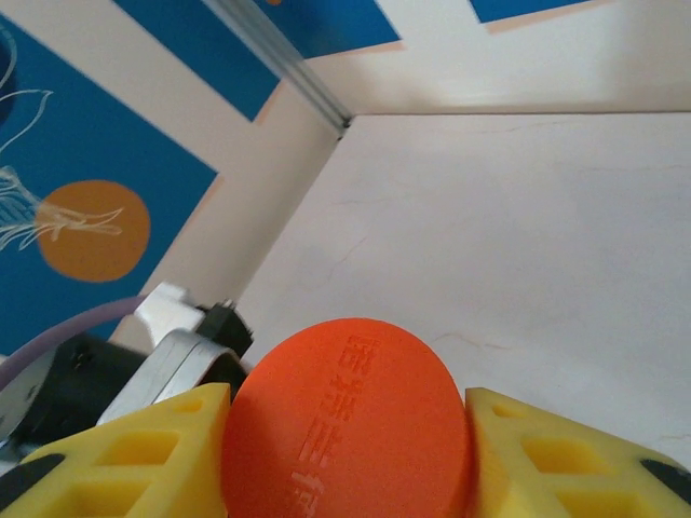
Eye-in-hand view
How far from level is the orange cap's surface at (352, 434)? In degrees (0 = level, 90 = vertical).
32°

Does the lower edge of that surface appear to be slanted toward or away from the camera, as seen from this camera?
toward

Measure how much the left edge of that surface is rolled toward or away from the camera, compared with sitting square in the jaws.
away by 6°

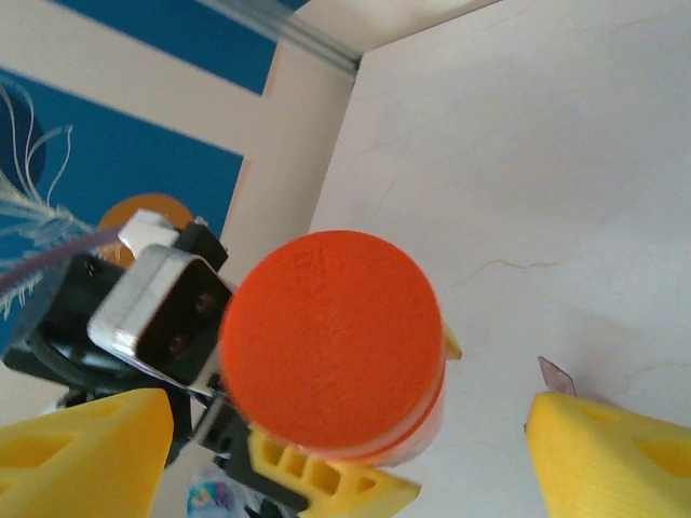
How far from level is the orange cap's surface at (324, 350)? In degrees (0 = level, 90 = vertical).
44°

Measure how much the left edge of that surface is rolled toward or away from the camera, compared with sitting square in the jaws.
away by 11°

